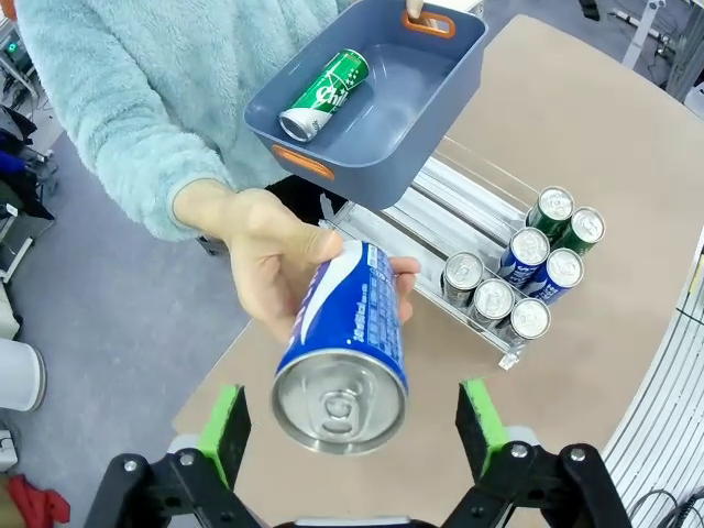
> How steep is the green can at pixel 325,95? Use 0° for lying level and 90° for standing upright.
1 degree
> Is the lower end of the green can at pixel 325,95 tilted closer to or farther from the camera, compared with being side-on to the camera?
closer
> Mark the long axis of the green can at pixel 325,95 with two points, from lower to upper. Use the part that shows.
290,136 and 361,55
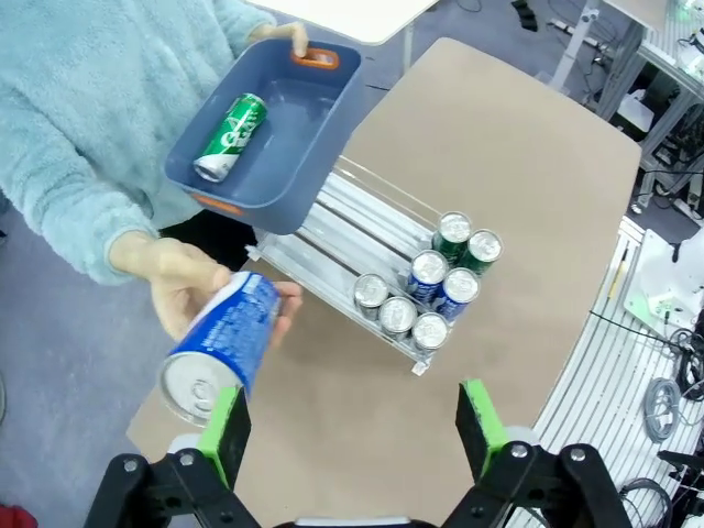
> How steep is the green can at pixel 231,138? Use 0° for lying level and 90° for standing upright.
3 degrees
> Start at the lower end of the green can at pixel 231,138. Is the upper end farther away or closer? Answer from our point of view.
farther away
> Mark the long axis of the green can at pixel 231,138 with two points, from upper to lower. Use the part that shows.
258,97 and 205,179
